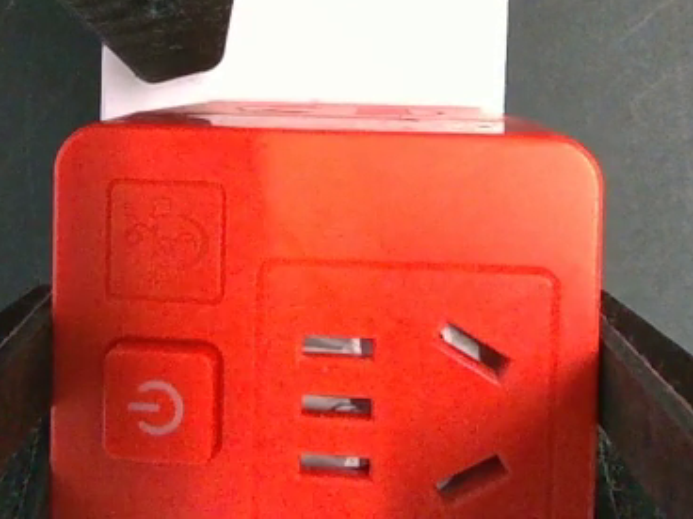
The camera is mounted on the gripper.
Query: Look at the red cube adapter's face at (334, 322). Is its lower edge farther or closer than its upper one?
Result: farther
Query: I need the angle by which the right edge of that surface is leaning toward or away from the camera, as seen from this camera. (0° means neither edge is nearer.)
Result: toward by 4 degrees
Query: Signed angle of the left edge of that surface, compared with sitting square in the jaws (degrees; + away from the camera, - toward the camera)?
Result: 4
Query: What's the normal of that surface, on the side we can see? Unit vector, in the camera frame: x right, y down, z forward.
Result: (-0.04, 0.25, -0.97)
